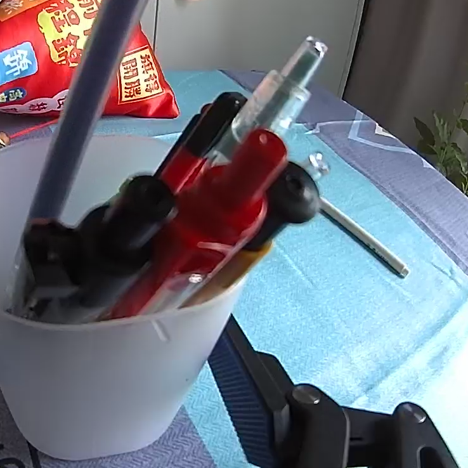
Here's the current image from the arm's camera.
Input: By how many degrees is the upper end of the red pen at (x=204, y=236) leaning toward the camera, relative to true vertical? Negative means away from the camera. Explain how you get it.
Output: Ends: upper (x=282, y=140); lower (x=121, y=328)
Axis, lower to upper (right, down, forward): (0.58, -0.62, -0.53)
Up: (0.26, -0.75, -0.61)
Result: -1
